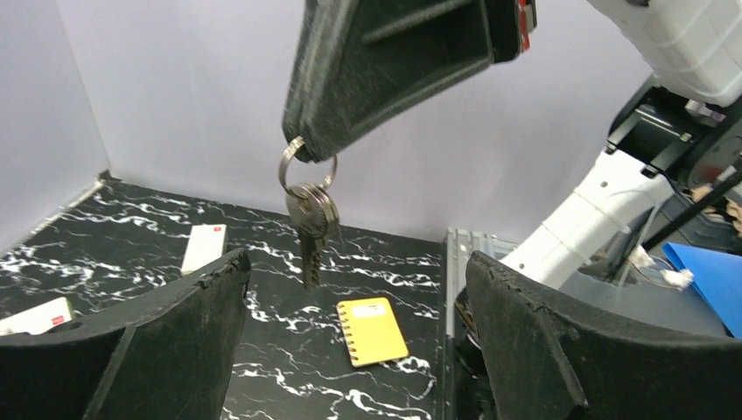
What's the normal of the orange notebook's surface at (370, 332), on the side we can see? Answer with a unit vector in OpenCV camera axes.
[0.14, -0.79, -0.59]
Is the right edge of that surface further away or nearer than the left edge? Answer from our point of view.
Further away.
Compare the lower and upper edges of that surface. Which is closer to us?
Lower.
